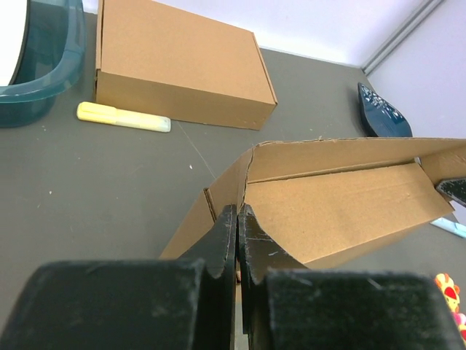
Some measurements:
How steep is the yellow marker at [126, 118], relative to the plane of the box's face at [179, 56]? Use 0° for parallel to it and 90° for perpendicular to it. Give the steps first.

Ends: left [77, 110]; right [170, 126]
Axis, right to left (right, down, forward): [-0.88, -0.09, -0.47]
Other normal: [0.41, -0.48, -0.77]
Result: 3 deg

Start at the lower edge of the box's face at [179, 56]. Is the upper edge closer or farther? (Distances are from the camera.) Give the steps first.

Normal (right, down, forward): [0.41, -0.48, -0.77]
Result: Farther

